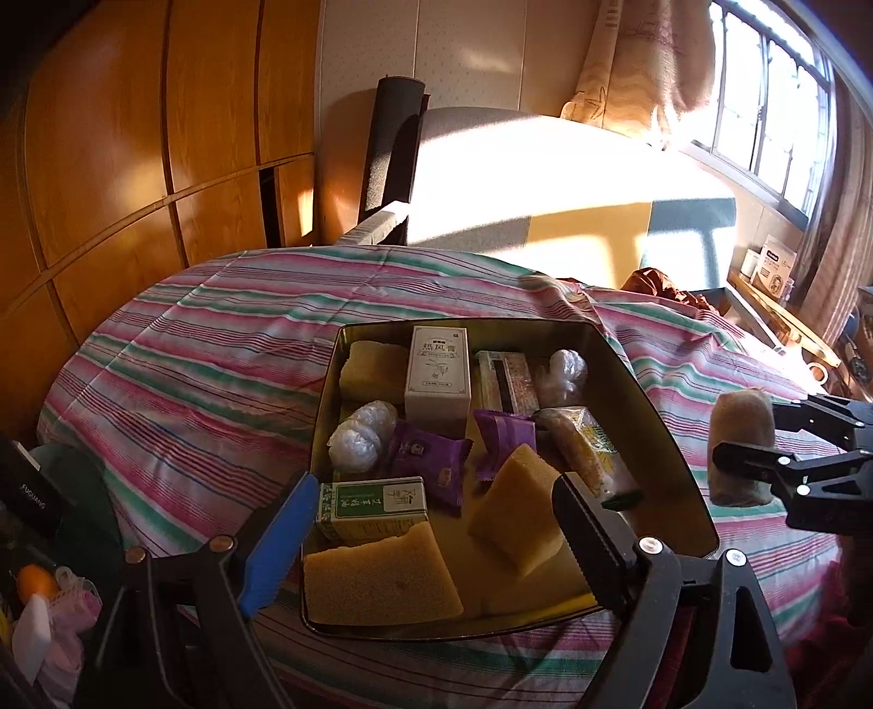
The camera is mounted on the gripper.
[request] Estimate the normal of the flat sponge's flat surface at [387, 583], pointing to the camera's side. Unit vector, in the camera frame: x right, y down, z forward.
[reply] [0.06, -0.60, -0.80]
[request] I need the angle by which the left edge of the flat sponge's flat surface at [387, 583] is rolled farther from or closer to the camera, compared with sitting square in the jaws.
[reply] 2° closer.
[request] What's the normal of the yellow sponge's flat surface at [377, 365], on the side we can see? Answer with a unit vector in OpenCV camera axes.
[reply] [0.03, -0.73, -0.69]
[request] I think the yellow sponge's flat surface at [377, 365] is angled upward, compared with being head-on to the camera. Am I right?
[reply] Yes.
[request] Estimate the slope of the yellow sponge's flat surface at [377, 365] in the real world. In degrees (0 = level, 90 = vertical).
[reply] 5°.
